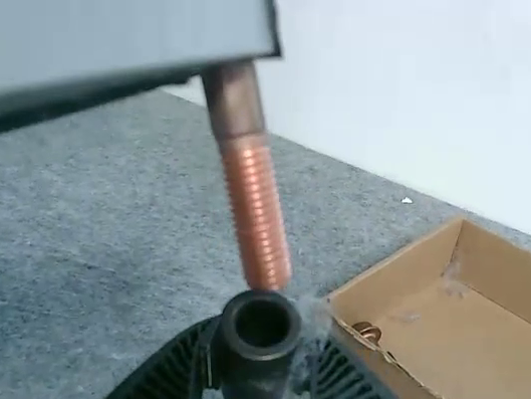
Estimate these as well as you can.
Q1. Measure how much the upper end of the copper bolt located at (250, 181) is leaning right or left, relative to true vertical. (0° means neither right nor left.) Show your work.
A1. Ends: upper (228, 64); lower (269, 290)
Axis, lower to upper (right, down, forward): (-0.15, -0.92, -0.35)
Up: (0.10, -0.86, -0.50)
Result: left by 15°

